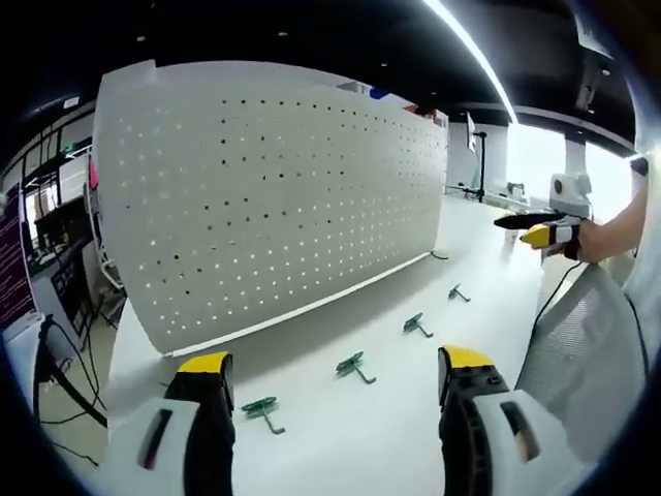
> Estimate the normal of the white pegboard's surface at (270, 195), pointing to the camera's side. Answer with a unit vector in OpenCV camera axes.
[0.59, 0.30, -0.75]
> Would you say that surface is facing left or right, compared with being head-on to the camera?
right
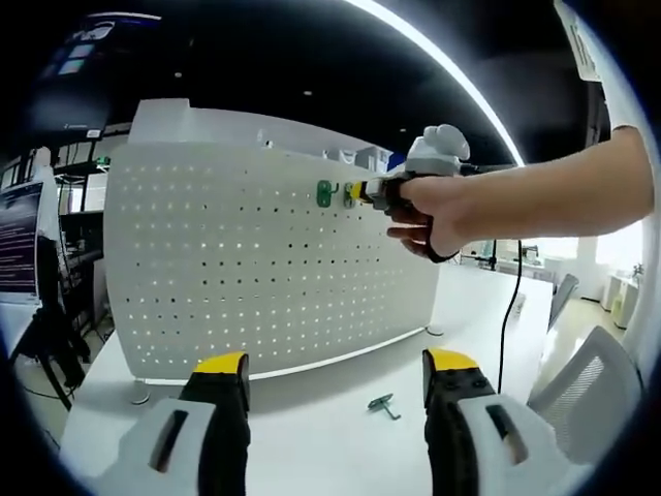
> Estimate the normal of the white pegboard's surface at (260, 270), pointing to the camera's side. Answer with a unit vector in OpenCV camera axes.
[0.51, 0.12, -0.85]
